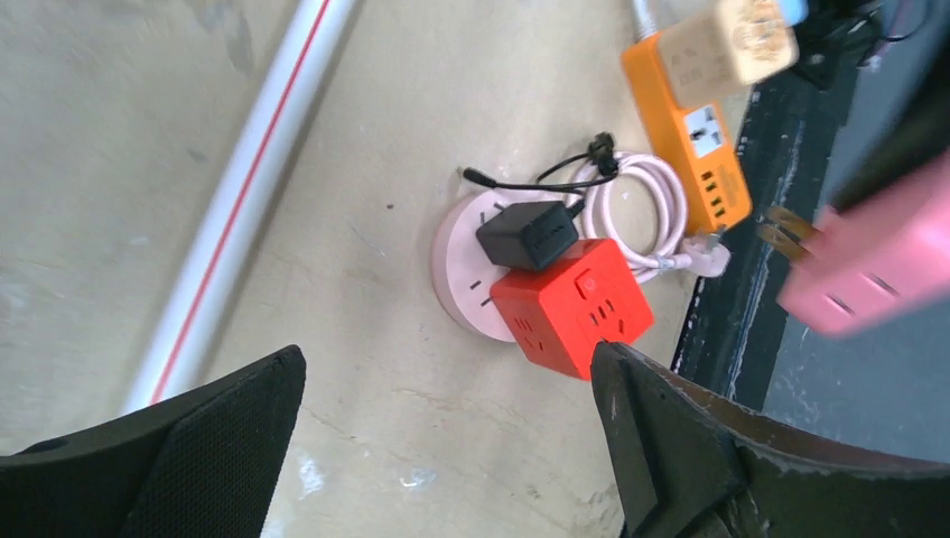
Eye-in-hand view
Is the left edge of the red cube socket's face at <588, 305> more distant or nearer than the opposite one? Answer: nearer
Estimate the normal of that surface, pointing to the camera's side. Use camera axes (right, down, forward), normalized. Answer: x=0.39, y=-0.02, z=-0.92
